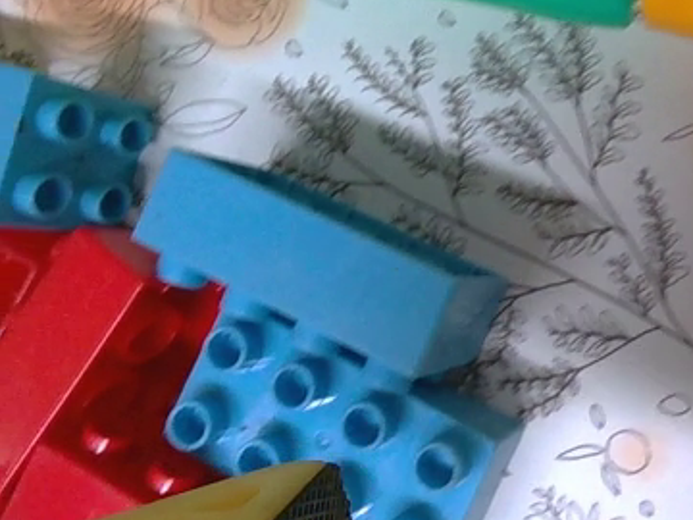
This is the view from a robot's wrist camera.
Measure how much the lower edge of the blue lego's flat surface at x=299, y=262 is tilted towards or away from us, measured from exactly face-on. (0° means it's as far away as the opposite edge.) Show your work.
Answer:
Normal (right, down, forward): [-0.47, -0.02, -0.88]
Result: towards by 2°
